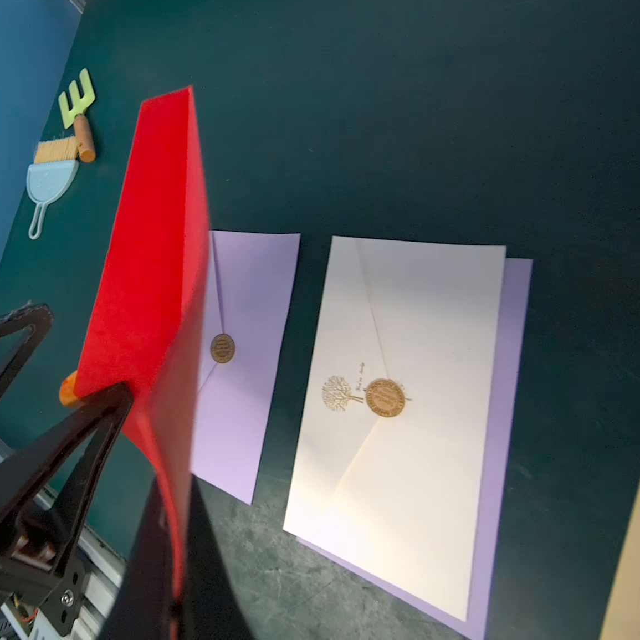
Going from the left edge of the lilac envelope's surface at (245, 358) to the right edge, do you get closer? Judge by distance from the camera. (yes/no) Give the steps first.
Normal (right, down, forward): (-0.21, -0.18, -0.96)
Result: yes
